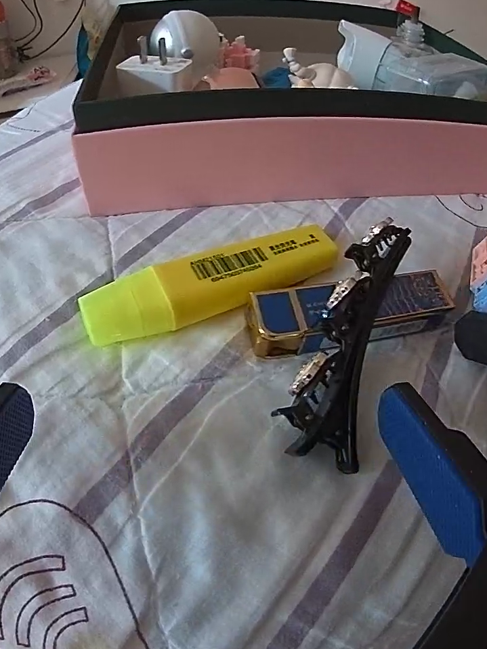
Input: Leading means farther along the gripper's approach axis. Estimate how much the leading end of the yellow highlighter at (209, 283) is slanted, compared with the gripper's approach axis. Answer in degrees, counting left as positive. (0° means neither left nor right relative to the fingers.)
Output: -68
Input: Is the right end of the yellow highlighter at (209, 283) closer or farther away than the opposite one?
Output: farther away
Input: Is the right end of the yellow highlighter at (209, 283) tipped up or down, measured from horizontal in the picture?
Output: up
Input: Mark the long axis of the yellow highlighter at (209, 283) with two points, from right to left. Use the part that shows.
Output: (334, 239) and (84, 325)
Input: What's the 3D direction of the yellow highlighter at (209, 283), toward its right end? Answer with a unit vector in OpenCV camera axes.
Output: x=0.87, y=-0.34, z=0.36
